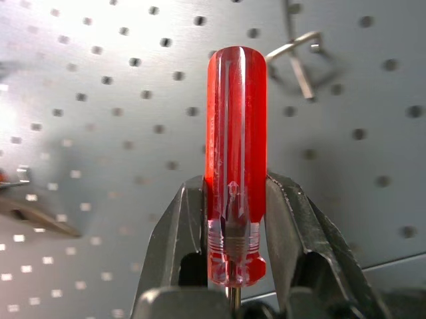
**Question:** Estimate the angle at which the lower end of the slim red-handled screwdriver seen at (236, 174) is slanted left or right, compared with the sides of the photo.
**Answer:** 1 degree left

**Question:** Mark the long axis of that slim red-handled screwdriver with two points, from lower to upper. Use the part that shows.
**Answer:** (233, 308) and (238, 46)

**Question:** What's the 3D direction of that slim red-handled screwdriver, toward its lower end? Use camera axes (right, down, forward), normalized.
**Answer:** (-0.02, 1.00, 0.01)

